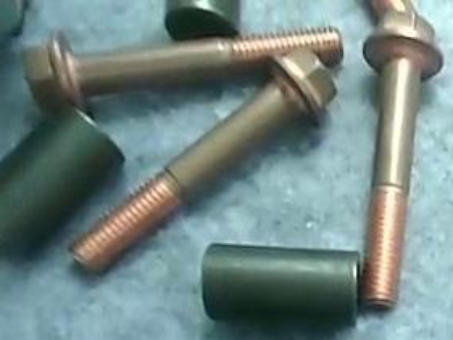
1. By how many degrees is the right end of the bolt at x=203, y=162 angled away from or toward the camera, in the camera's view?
away from the camera by 5 degrees
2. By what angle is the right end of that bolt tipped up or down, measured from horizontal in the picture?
up by 38 degrees
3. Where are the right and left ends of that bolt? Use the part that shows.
x=324, y=66 and x=77, y=262
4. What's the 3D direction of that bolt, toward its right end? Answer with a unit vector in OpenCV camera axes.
(0.77, -0.63, 0.09)
